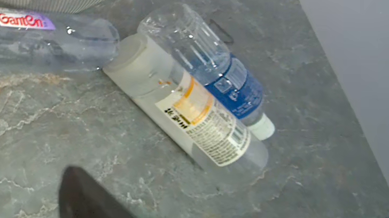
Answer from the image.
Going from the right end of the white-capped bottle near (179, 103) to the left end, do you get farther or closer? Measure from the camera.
Closer.
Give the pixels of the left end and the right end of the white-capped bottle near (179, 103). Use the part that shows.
(118, 43) and (256, 179)
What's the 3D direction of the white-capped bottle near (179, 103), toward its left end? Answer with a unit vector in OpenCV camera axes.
x=-0.57, y=-0.66, z=-0.49
